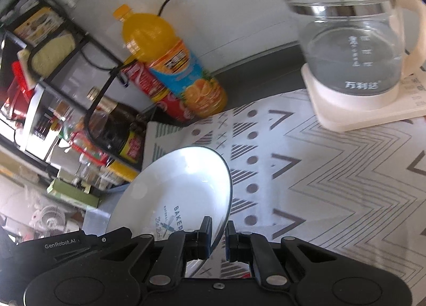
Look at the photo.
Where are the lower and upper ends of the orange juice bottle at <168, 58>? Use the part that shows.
<218, 113> and <117, 8>
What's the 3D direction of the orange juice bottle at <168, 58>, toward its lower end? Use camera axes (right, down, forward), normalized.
(0.57, 0.55, 0.61)
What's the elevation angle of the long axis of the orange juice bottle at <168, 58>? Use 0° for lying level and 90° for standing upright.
84 degrees.
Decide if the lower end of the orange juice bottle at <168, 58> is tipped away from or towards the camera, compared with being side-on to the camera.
Away from the camera.
